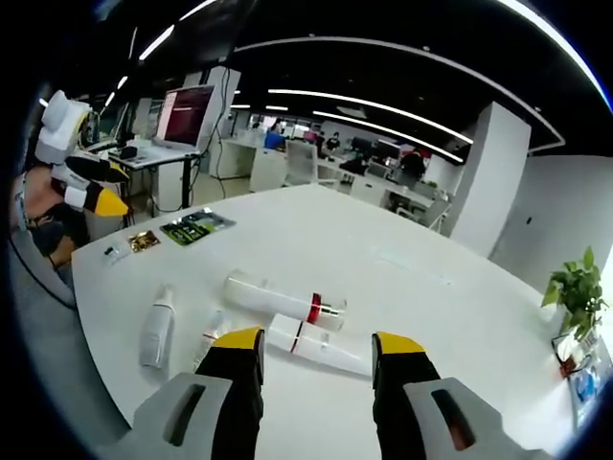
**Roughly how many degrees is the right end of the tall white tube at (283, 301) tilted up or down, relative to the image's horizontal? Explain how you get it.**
Ends: right (344, 315); left (224, 284)
Result: Down by 15°

